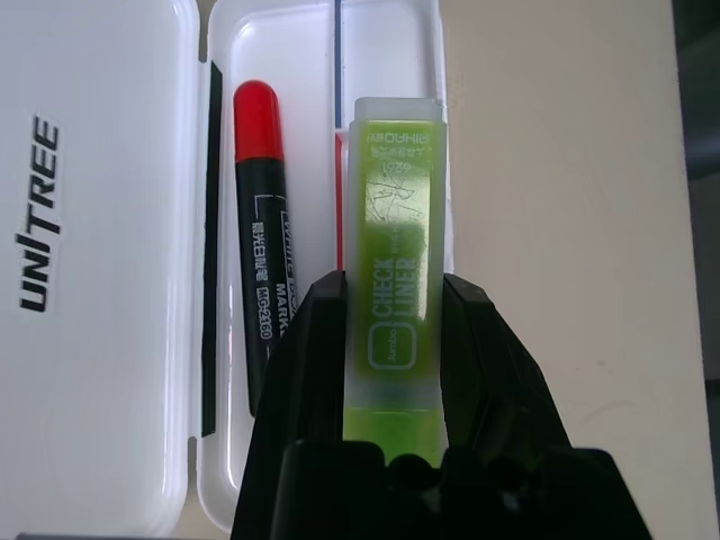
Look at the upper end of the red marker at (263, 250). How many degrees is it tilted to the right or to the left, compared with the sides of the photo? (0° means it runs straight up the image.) left by 1°
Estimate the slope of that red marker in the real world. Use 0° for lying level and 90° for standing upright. 1°
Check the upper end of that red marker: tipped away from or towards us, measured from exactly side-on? away
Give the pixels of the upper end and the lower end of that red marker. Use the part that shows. (260, 81) and (266, 414)
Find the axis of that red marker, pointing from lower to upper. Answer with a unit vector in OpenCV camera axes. (-0.05, -0.99, 0.15)
